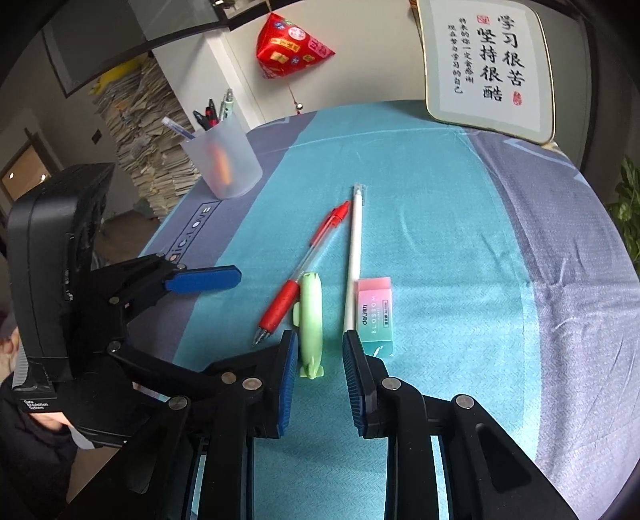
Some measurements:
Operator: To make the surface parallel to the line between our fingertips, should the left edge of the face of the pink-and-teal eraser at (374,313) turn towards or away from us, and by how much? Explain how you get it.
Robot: Normal (right, down, forward): x=-0.25, y=-0.63, z=-0.73
Line between the fingertips: x=1.00, y=0.00, z=0.01
Result: turn it towards us by 15 deg
